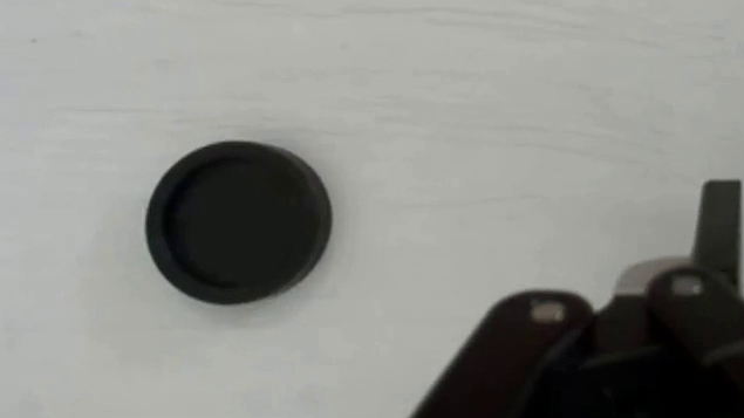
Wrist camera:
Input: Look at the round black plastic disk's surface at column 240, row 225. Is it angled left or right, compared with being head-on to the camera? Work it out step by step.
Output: Normal (right, down, forward): [-0.28, 0.00, -0.96]
Result: Left
